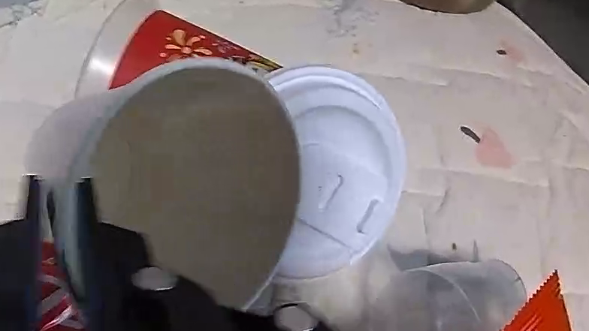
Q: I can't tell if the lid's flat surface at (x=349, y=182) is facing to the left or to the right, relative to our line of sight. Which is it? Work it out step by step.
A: Normal (right, down, forward): [0.31, 0.20, -0.93]
Result: To the right.
